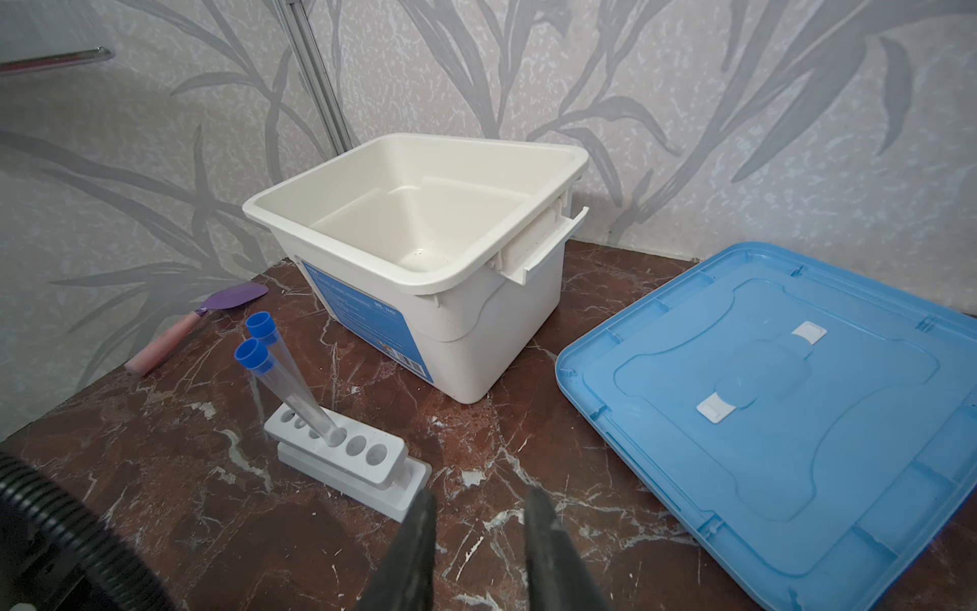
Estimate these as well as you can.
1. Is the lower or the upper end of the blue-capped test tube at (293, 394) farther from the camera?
The lower end
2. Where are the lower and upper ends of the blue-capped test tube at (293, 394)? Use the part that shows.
(340, 443) and (242, 342)
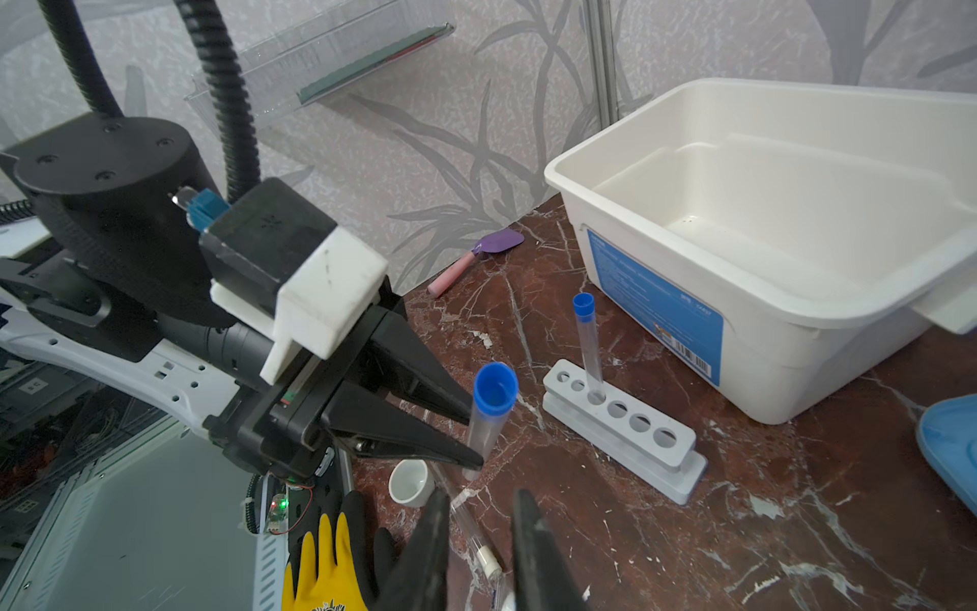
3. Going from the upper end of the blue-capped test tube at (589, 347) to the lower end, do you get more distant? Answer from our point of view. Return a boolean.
True
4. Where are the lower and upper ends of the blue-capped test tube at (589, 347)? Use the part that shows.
(597, 404) and (582, 292)
